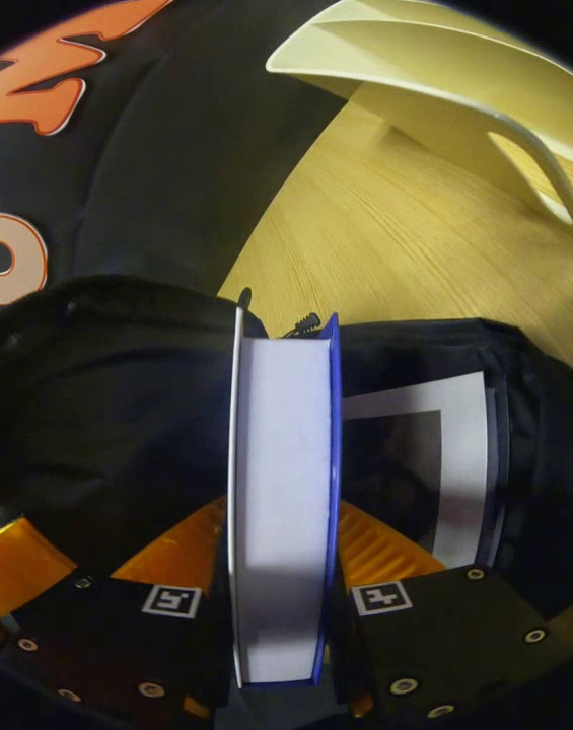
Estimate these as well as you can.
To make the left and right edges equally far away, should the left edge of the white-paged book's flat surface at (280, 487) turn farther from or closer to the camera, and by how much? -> Turn it farther from the camera by 2°
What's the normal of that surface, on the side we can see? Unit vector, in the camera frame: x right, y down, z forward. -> (0.05, -0.31, -0.95)
